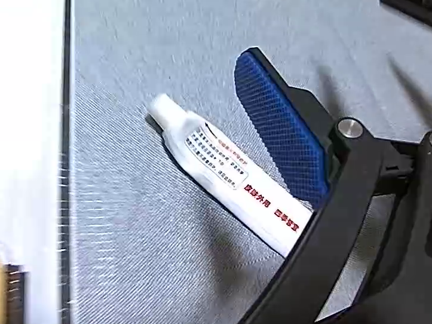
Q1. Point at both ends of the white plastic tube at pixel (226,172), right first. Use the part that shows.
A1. (302,240) and (152,100)

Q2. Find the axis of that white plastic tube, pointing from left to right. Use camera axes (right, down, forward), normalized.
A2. [0.71, 0.71, 0.04]

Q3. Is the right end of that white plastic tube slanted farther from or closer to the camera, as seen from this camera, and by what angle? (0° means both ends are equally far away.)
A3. 5° farther.

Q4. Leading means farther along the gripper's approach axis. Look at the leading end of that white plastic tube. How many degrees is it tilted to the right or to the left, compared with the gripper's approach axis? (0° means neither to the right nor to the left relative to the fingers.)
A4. 41° left.

